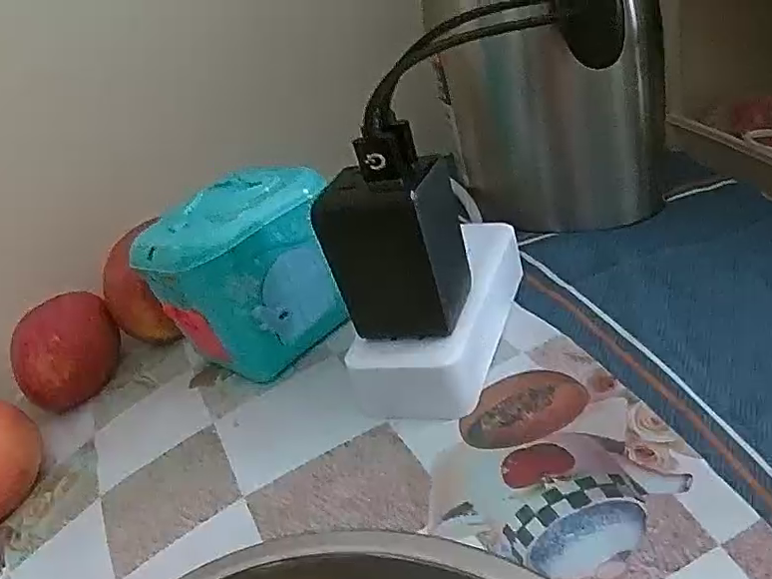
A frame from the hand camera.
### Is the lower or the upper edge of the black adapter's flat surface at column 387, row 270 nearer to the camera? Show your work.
Normal (right, down, forward): (-0.24, 0.60, -0.77)
Result: Upper.

